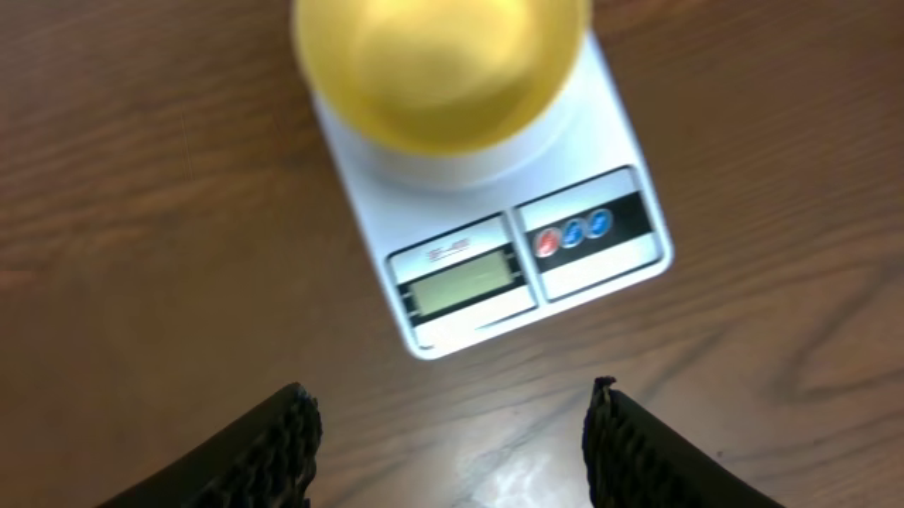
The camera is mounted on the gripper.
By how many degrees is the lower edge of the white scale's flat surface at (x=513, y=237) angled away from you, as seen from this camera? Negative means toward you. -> 1
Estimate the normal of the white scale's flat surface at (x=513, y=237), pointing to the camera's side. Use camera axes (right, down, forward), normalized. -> (0.01, 0.05, -1.00)
